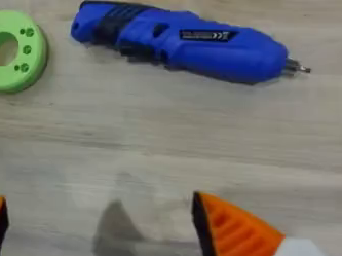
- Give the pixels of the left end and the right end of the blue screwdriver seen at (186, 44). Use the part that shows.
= (72, 20) and (310, 71)
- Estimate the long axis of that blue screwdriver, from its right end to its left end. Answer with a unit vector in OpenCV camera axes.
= [-0.96, -0.27, 0.08]
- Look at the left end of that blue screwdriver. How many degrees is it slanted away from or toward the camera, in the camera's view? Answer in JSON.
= {"direction": "away", "degrees": 6}
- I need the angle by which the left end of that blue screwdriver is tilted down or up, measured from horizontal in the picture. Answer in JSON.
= {"direction": "up", "degrees": 12}
